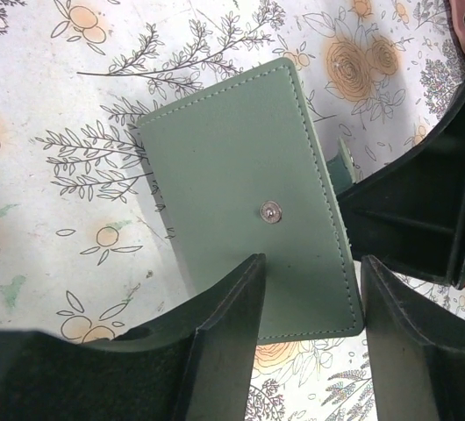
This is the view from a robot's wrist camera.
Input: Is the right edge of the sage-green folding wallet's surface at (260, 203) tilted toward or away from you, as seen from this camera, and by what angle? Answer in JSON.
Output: {"direction": "toward", "degrees": 24}
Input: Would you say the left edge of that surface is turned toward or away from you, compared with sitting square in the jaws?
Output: away
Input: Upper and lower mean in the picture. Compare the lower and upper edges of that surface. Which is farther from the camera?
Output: lower
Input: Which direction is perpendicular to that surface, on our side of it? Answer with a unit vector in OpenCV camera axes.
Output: x=-0.47, y=0.18, z=-0.87
